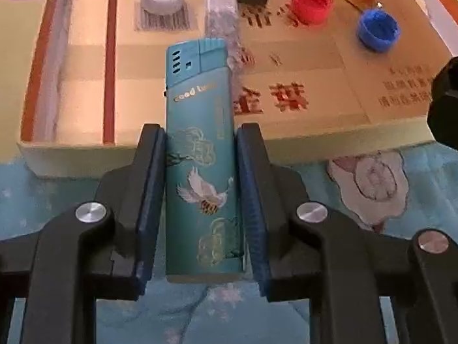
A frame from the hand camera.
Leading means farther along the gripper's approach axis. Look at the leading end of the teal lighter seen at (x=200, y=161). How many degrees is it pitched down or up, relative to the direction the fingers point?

37° up

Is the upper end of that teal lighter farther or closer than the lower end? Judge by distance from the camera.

farther

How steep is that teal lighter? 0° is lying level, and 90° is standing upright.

9°

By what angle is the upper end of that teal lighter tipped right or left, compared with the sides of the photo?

2° left

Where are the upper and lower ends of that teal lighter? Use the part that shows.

(x=195, y=38) and (x=205, y=282)

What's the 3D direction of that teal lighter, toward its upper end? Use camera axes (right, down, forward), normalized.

[-0.07, -0.95, 0.30]

